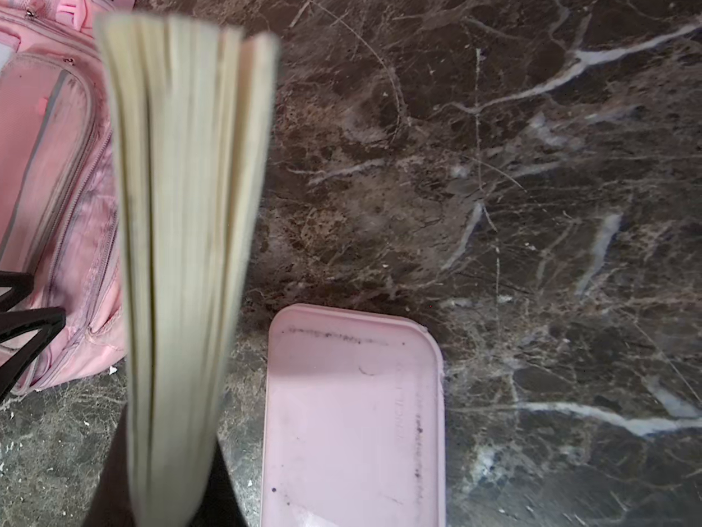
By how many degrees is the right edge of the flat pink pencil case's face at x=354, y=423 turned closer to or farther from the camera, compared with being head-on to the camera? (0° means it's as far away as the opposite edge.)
closer by 5°
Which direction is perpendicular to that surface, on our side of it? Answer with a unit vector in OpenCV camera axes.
(-0.05, -0.05, -1.00)
